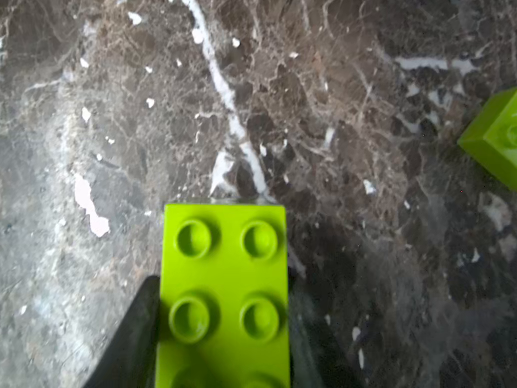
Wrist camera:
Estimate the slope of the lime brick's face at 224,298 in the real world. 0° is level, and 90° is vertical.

2 degrees

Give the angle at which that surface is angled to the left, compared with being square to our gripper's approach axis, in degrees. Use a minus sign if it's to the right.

2

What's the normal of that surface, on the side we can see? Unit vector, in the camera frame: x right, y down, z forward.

x=0.09, y=0.01, z=-1.00

